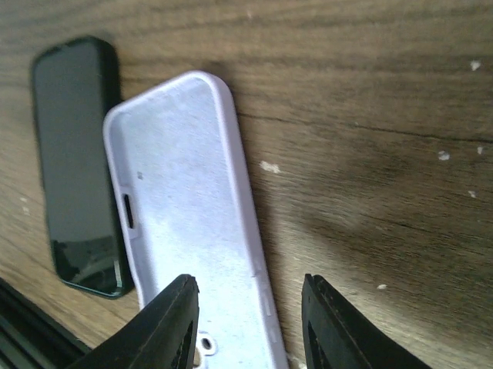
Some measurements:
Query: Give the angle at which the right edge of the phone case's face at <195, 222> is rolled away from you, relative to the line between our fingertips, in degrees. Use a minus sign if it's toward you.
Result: -31
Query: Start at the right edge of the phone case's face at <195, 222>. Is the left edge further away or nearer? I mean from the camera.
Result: Further away.
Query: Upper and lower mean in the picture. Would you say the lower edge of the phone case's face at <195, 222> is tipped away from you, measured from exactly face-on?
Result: Yes.
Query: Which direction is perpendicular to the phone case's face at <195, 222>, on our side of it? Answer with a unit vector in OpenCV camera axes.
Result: x=-0.53, y=0.12, z=-0.84
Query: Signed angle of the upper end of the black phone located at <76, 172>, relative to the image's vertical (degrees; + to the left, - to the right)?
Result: 7
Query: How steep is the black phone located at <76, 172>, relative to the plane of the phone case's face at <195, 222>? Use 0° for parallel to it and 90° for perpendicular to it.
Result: 0 degrees.
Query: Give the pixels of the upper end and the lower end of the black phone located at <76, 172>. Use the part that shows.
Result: <60, 32> and <92, 303>
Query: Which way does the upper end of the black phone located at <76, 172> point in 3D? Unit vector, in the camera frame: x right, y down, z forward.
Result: x=-0.07, y=-0.99, z=-0.09
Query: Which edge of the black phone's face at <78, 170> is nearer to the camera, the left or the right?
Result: Right.
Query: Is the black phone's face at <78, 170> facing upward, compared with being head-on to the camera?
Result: No.
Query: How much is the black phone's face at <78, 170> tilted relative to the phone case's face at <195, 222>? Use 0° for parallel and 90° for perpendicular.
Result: 2 degrees.
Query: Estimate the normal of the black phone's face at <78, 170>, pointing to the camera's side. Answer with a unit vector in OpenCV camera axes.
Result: x=-0.49, y=0.11, z=-0.86
